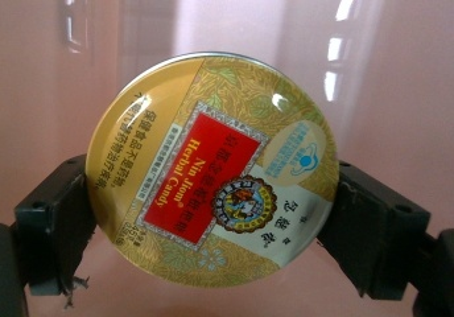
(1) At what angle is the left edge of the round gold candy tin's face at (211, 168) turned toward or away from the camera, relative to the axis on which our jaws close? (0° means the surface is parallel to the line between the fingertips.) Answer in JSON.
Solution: {"direction": "away", "degrees": 3}
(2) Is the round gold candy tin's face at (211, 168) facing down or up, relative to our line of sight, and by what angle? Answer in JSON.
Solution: {"direction": "down", "degrees": 19}
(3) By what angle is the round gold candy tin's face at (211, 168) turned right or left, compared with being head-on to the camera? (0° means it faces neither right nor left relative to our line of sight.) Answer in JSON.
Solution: {"direction": "right", "degrees": 4}
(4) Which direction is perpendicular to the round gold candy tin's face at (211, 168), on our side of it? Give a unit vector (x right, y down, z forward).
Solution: [0.12, 0.29, -0.95]
